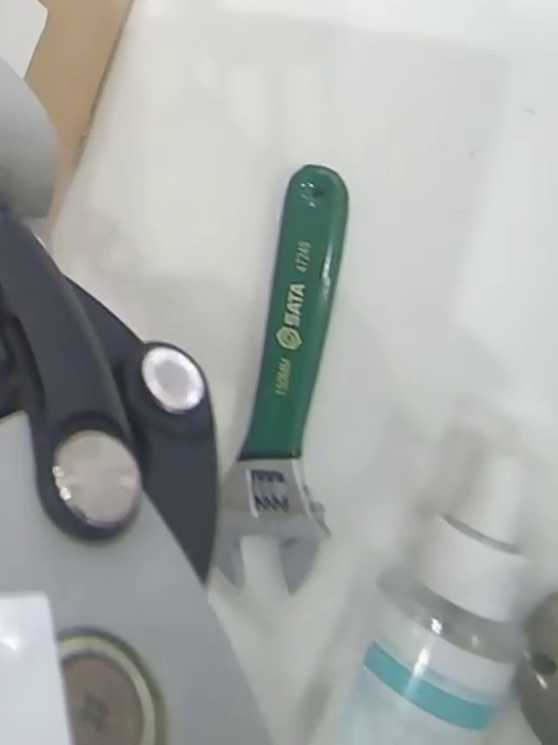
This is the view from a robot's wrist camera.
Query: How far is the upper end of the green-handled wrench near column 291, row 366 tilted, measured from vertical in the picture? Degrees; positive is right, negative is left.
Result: 9
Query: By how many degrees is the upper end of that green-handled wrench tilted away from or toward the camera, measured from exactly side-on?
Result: toward by 8°
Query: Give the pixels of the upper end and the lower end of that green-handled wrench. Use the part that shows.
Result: column 319, row 166 and column 250, row 592
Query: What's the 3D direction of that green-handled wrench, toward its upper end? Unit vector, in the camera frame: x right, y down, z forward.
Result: x=0.23, y=-0.96, z=-0.14
